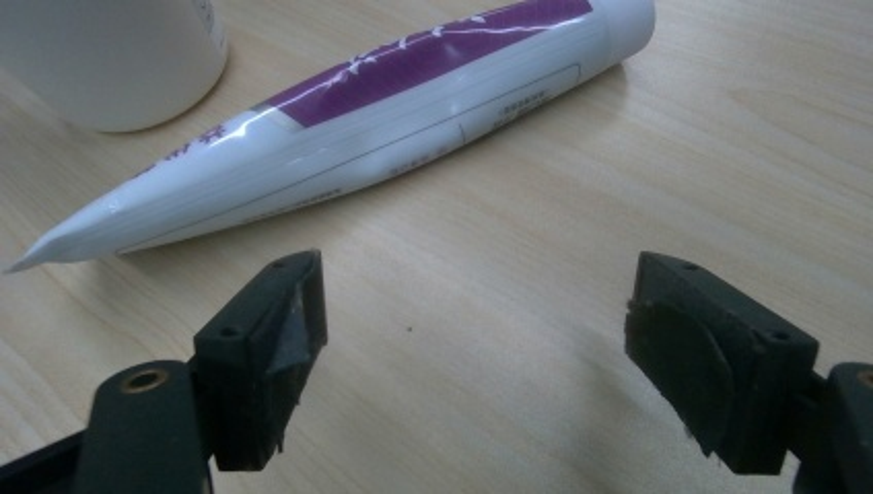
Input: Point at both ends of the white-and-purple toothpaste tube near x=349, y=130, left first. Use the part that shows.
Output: x=11, y=270 and x=652, y=6
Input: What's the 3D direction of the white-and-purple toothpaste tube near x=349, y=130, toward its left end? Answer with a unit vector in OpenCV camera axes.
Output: [-0.89, 0.42, -0.16]
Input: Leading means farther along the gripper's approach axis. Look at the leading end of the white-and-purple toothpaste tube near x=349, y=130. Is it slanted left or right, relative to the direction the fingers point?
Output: Right.
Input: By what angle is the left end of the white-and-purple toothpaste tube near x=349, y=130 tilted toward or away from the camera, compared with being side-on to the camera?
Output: 8 degrees toward.
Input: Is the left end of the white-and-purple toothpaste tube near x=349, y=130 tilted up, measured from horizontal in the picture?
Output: No.
